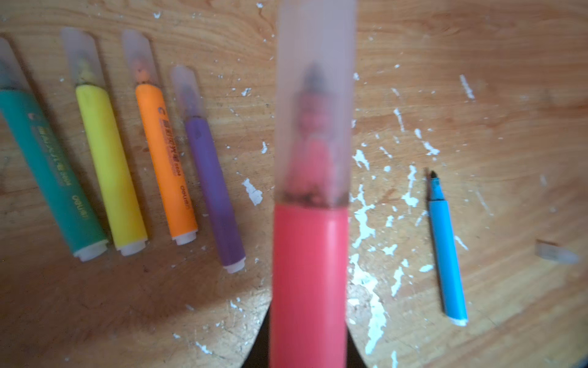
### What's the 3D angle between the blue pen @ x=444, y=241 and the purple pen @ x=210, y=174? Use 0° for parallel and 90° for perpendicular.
13 degrees

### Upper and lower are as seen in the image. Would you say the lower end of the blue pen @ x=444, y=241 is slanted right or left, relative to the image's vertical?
Right

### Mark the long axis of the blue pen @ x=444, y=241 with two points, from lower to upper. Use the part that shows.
x=459, y=325 and x=432, y=171

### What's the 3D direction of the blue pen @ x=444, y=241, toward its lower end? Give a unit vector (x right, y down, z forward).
(0.09, 0.99, -0.10)

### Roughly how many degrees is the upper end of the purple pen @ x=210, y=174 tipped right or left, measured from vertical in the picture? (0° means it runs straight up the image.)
15 degrees left

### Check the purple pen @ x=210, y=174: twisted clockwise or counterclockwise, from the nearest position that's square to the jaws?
Counterclockwise

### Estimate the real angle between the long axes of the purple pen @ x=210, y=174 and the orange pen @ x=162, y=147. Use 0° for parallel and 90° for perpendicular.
2 degrees

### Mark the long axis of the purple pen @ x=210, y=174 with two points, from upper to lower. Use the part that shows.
x=180, y=65 and x=236, y=271

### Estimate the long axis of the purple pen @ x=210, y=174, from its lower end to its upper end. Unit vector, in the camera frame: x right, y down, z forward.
(-0.30, -0.95, 0.03)

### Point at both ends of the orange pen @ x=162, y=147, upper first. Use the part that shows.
x=133, y=30 and x=187, y=242

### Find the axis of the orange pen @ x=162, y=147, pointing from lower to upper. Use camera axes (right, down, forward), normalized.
(-0.31, -0.95, 0.05)

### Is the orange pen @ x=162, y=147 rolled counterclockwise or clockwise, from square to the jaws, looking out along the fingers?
Counterclockwise

